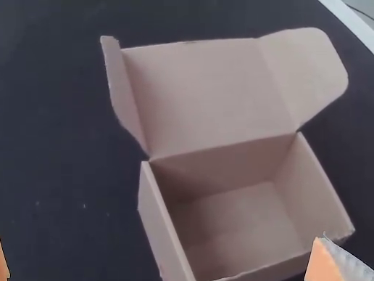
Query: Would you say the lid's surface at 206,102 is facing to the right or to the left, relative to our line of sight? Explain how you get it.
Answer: Normal (right, down, forward): x=0.24, y=-0.41, z=-0.88
Result: To the right.
